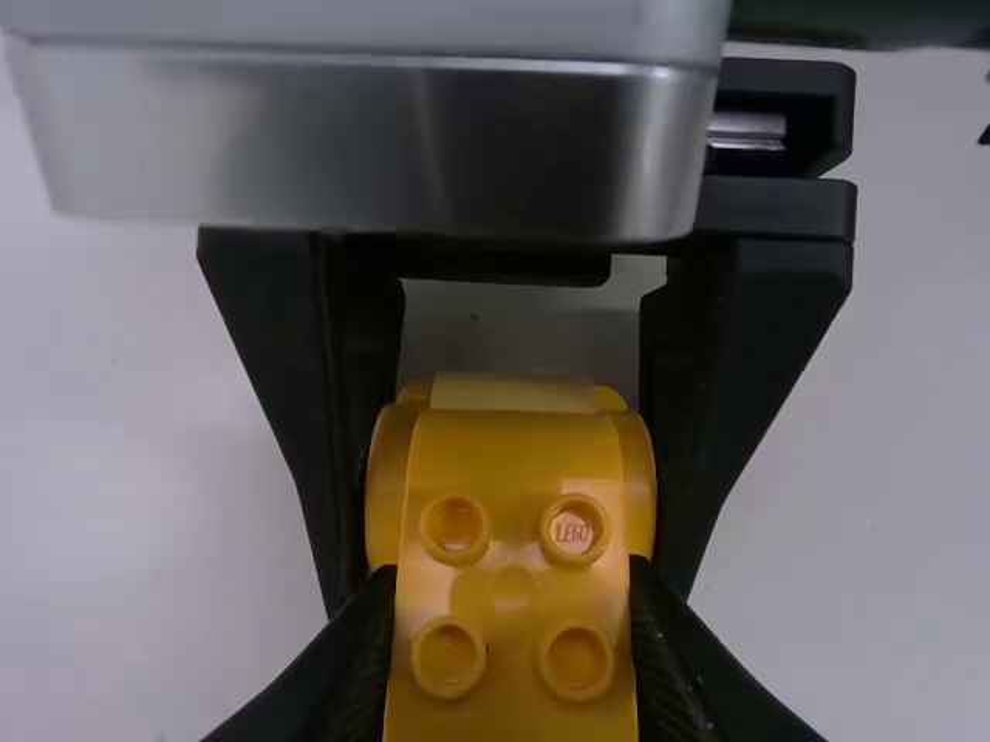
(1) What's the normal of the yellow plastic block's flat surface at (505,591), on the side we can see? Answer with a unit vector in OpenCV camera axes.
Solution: [-0.03, -0.39, -0.92]
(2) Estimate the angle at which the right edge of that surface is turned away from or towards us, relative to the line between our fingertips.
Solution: towards by 1°
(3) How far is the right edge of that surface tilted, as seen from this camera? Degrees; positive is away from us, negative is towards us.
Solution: -1
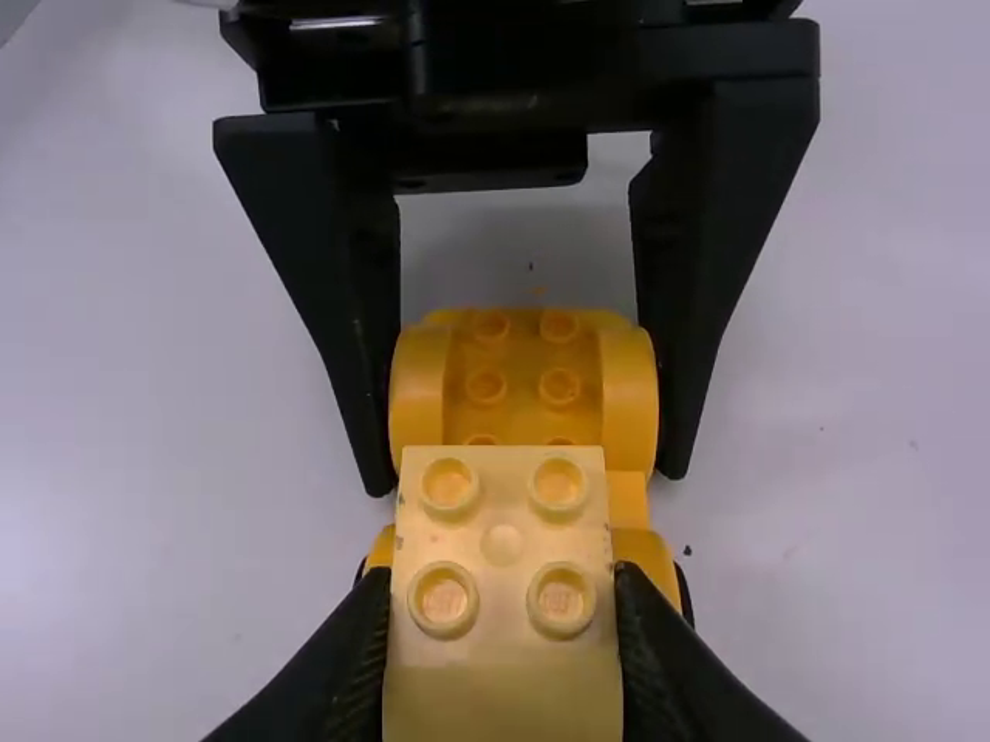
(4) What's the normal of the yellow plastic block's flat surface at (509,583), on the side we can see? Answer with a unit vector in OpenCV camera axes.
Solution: [-0.05, -0.52, -0.85]
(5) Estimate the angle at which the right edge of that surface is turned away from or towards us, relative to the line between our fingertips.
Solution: towards by 2°
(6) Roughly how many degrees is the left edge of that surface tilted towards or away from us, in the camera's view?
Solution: away by 2°
